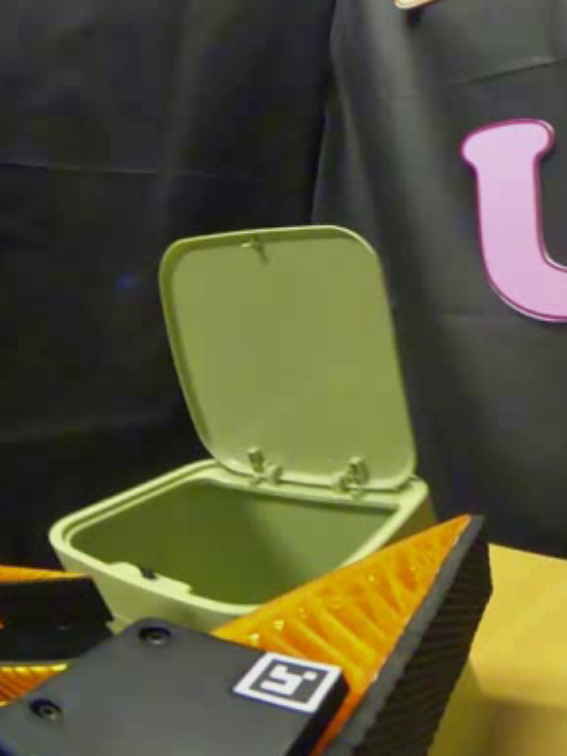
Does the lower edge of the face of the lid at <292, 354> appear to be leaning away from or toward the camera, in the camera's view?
Away from the camera
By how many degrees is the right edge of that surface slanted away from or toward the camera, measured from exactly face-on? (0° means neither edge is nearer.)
27° toward the camera
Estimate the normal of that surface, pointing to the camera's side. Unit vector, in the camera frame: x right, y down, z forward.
[-0.45, 0.28, -0.85]
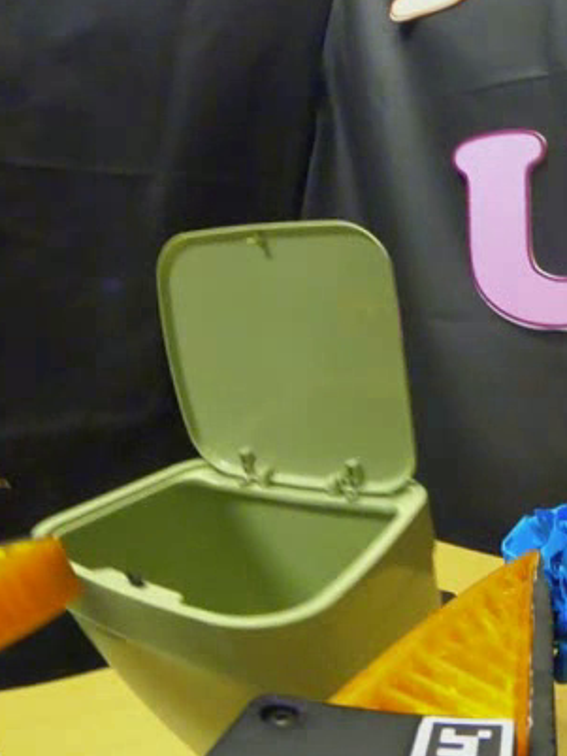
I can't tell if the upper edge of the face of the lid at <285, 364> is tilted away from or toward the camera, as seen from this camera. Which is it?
Toward the camera
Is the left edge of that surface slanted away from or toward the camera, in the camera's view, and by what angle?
30° away from the camera
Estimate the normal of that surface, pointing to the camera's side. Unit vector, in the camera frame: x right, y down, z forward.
[-0.49, 0.27, -0.83]
